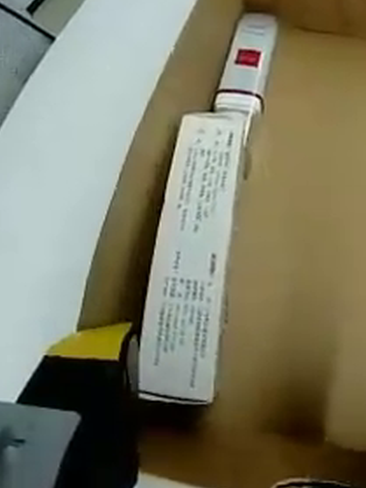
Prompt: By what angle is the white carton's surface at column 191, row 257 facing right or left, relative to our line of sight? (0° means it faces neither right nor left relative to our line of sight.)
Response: 6 degrees left

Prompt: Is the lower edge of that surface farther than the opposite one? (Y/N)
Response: N

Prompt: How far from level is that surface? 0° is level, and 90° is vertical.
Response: 3 degrees

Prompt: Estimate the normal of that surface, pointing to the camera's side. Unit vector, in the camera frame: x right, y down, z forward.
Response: [-0.12, -0.30, -0.95]

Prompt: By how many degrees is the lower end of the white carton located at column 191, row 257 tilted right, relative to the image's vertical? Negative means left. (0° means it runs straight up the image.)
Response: -7

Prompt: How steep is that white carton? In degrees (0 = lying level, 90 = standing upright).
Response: 0 degrees

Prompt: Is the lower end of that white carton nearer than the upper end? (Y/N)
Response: Y

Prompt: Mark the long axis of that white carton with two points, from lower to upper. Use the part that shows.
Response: column 177, row 402 and column 213, row 111

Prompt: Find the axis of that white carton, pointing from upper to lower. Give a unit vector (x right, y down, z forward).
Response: [-0.14, 0.95, -0.29]

